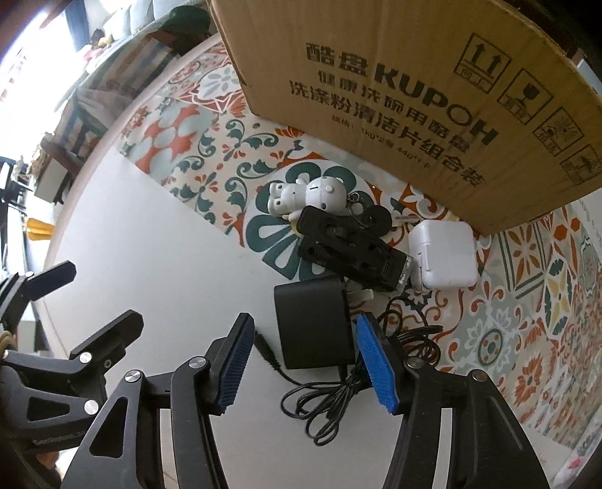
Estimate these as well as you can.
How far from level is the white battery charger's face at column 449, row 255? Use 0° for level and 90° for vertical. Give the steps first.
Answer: Normal (right, down, forward): x=-0.08, y=-0.22, z=-0.97
Up: x=-0.08, y=-0.22, z=-0.97
Result: 0°.
